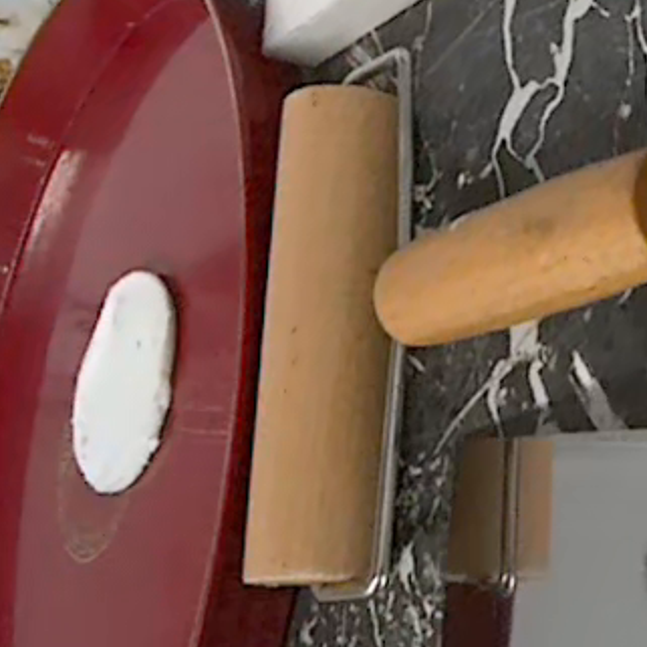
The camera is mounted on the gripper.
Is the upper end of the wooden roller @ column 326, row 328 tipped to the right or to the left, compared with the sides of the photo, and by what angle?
right by 3°
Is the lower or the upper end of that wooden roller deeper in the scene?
upper
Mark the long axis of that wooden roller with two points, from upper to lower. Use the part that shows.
column 339, row 84 and column 312, row 590
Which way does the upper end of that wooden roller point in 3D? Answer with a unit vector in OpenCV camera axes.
[0.02, -0.98, 0.18]
